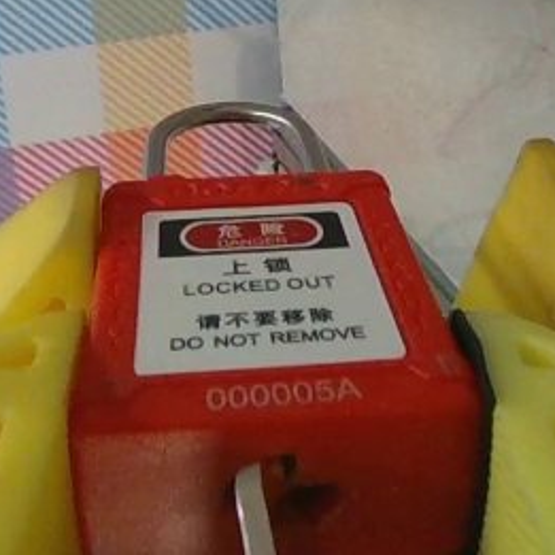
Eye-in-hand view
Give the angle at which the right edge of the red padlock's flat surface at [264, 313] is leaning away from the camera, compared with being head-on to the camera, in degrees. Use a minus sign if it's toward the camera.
-1
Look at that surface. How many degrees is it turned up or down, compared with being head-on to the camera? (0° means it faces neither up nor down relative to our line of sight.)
51 deg up
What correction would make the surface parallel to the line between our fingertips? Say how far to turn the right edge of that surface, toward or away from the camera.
0 deg
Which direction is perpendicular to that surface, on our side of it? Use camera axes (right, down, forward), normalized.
[0.00, -0.80, -0.60]
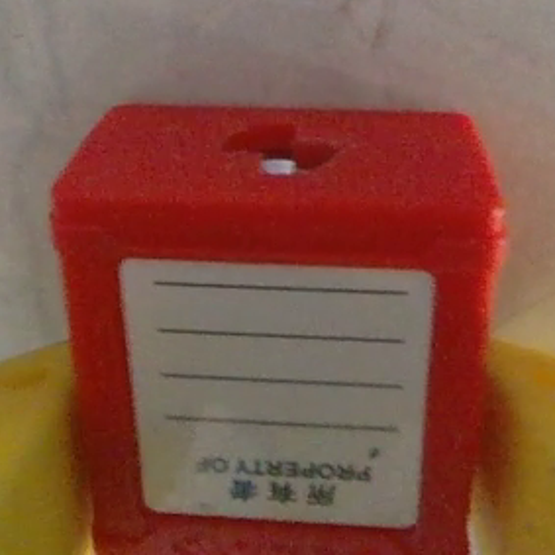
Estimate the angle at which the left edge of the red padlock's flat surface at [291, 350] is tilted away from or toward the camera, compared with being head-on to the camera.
4 deg away
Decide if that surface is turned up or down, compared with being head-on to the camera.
Down
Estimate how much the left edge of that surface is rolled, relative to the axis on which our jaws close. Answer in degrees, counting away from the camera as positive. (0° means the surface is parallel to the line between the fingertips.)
4
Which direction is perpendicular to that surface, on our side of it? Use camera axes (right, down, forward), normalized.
[-0.07, 0.56, -0.83]
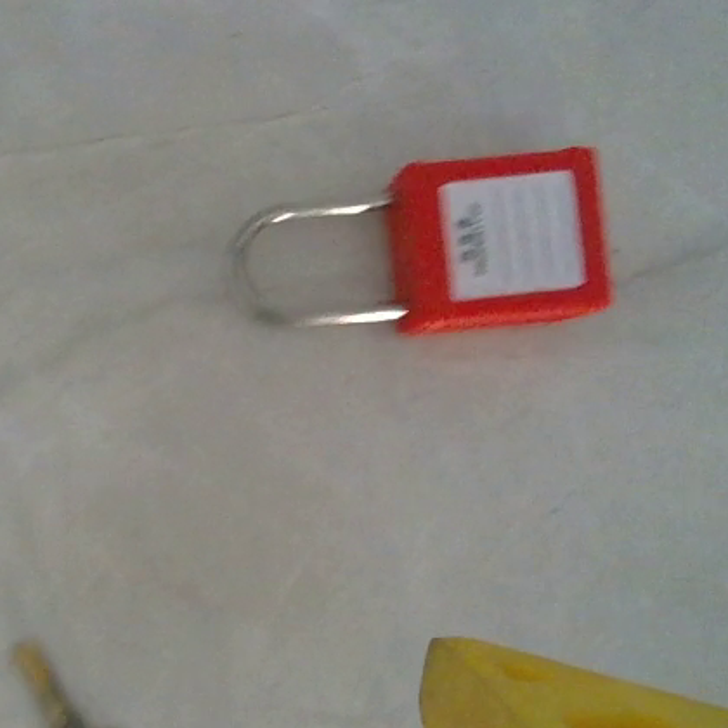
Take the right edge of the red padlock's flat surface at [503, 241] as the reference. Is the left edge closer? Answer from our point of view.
Yes
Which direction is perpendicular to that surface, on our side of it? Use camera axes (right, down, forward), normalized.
[0.24, -0.07, -0.97]
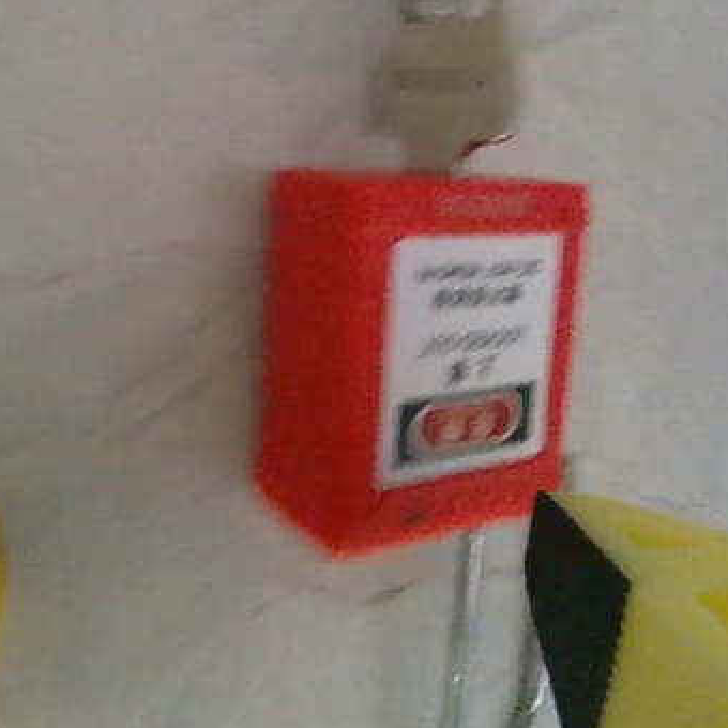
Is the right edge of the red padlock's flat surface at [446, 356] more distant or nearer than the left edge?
More distant
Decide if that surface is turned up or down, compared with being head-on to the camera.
Down
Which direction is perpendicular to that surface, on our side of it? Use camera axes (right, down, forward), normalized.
[0.58, 0.25, -0.77]
